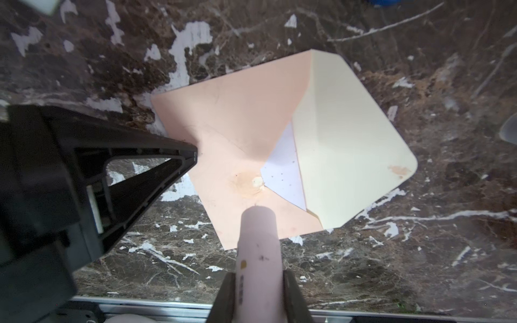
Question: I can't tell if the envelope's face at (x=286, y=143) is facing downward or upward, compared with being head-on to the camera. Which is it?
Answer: down

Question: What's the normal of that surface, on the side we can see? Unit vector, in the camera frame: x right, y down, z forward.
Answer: (0.03, 0.51, -0.86)

